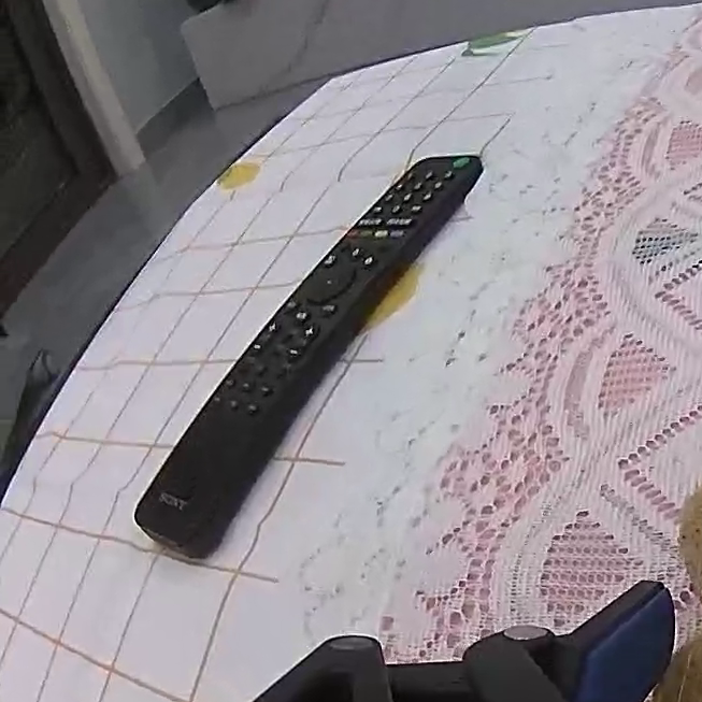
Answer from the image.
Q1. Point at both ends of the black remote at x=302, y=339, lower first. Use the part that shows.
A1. x=164, y=548 and x=467, y=148

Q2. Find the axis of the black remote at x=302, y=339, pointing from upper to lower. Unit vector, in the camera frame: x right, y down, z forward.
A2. [-0.55, 0.69, -0.47]

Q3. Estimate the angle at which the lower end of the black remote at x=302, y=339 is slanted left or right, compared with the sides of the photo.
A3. left by 37°

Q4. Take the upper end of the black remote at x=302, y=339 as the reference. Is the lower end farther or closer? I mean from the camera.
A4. closer

